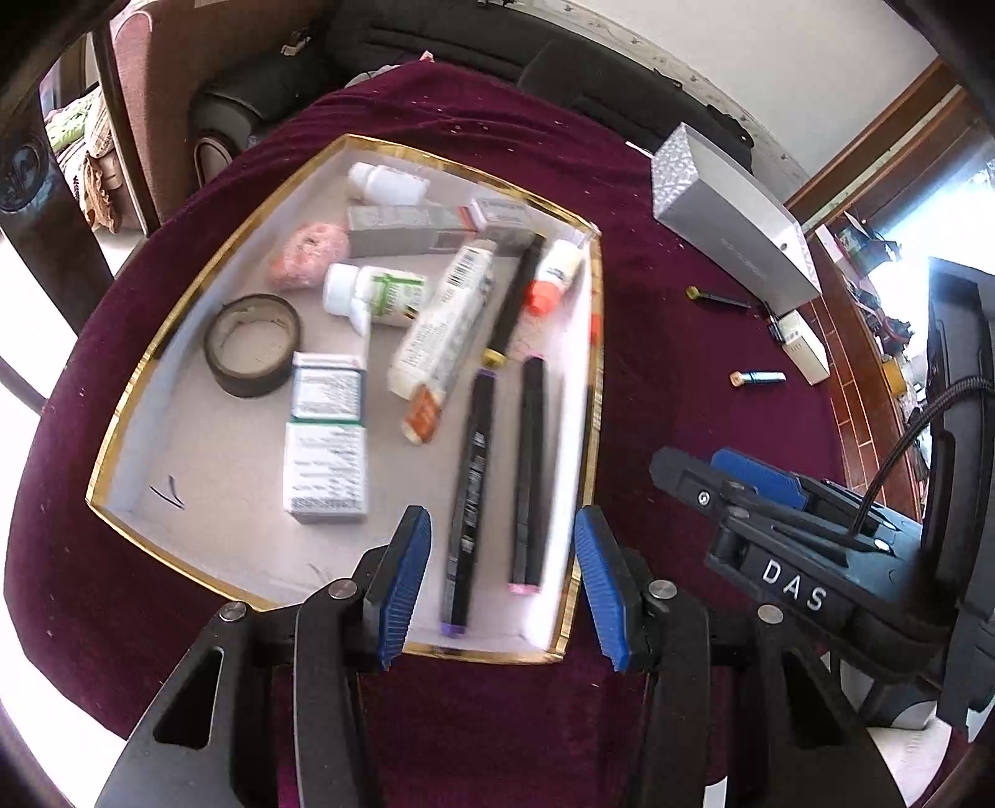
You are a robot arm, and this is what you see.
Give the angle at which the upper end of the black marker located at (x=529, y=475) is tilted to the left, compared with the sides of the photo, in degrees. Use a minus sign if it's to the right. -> -2
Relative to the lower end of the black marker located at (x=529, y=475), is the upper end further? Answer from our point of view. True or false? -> True
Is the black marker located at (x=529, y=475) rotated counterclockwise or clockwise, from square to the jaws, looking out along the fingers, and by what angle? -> 5 degrees clockwise
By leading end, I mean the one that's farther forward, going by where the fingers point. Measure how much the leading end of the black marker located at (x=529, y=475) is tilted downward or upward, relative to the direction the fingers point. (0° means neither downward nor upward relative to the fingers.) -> 50 degrees upward
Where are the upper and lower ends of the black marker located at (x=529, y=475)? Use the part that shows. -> (x=533, y=356) and (x=523, y=593)
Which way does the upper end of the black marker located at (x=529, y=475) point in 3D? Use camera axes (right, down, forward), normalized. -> (0.07, -0.88, 0.46)
